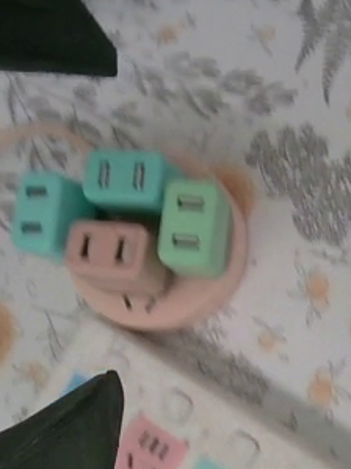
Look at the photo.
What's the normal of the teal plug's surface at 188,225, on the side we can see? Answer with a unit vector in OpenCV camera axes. x=-0.36, y=-0.19, z=-0.91
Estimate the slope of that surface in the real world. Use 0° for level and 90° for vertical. 3 deg
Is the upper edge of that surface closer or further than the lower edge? further
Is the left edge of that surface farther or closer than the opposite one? farther
